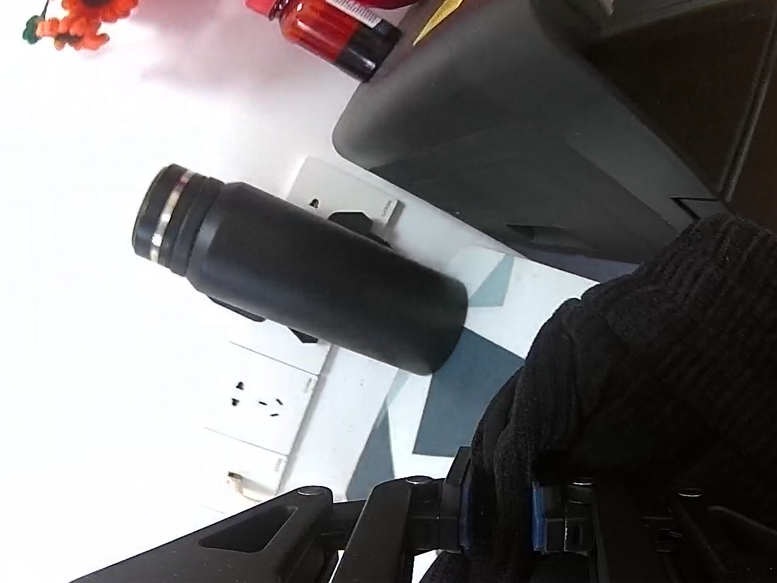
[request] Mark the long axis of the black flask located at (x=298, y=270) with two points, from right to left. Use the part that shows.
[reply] (x=460, y=337) and (x=141, y=202)
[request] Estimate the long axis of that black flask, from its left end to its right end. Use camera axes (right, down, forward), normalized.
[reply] (0.88, 0.38, 0.29)
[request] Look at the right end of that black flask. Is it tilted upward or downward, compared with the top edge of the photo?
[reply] Down.
